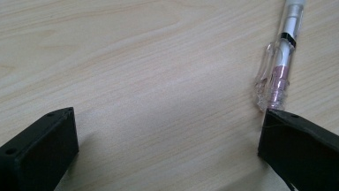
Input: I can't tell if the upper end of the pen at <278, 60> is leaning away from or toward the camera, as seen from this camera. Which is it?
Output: Away
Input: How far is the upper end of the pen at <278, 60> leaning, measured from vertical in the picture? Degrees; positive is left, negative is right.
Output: -18
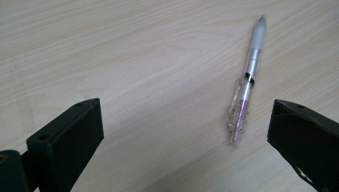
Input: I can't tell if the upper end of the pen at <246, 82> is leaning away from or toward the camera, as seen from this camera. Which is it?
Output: Away
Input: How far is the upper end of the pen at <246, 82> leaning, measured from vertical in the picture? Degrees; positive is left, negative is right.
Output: -15
